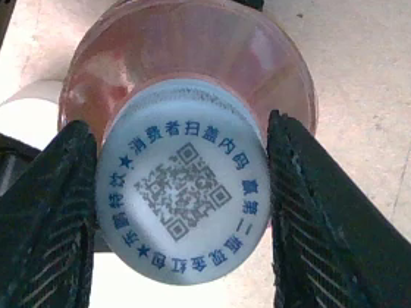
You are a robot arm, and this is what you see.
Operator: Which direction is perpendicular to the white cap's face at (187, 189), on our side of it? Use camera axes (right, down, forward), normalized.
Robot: [0.00, 0.26, -0.97]
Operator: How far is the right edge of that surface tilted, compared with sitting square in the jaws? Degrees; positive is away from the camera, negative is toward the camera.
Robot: -2
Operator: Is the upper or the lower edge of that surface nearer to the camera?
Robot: Upper
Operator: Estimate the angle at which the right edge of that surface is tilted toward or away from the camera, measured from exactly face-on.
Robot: 2 degrees toward
